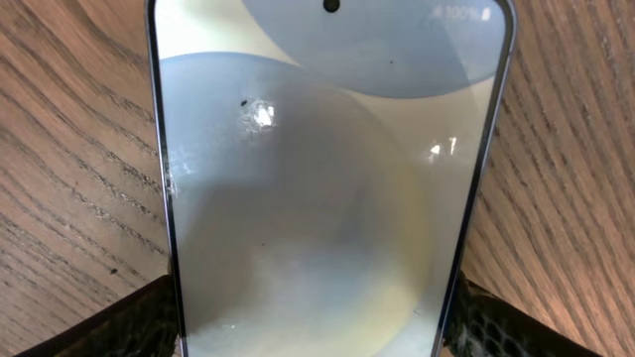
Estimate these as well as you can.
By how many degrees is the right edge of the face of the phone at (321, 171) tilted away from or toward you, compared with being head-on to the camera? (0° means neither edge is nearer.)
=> 1 degree away
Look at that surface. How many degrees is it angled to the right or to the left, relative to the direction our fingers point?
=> 0 degrees
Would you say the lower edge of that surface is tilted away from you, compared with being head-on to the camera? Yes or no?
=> yes
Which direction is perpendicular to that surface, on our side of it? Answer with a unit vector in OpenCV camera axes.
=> x=0.00, y=0.27, z=-0.96
